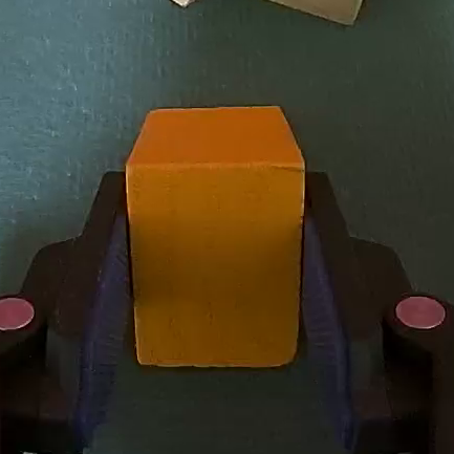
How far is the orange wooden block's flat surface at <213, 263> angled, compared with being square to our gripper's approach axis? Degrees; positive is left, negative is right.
5
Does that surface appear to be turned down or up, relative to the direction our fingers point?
Up
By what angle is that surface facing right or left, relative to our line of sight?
5 degrees left
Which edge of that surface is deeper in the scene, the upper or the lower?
Lower
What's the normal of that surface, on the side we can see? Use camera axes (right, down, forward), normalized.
[-0.07, 0.38, -0.92]
